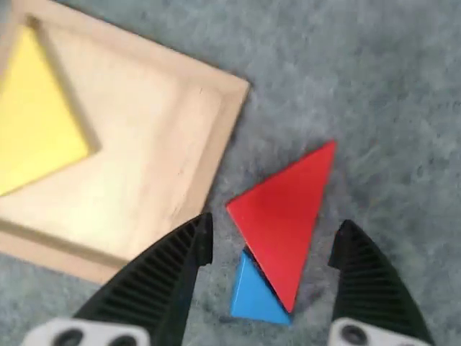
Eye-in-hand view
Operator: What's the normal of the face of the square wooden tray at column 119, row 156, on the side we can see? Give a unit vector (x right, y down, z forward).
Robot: (0.08, 0.02, -1.00)
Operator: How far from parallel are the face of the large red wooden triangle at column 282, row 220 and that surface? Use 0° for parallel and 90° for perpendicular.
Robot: 1 deg
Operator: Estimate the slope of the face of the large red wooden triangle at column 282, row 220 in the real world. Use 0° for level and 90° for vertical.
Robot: 1 deg
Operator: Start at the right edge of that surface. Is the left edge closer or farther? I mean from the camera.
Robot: closer
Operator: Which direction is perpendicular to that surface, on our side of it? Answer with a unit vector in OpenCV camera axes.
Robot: (0.08, 0.04, -1.00)
